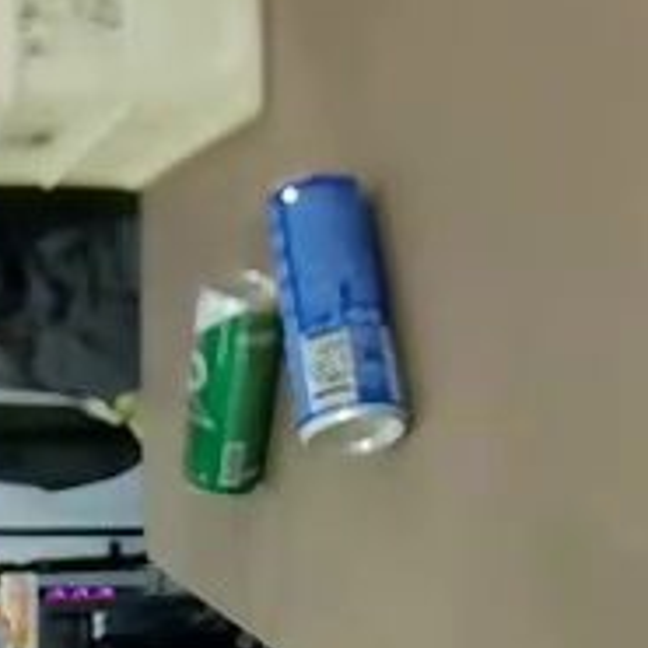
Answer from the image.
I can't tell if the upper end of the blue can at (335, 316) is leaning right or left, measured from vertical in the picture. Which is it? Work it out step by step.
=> Ends: upper (310, 177); lower (359, 454)
Result: Left
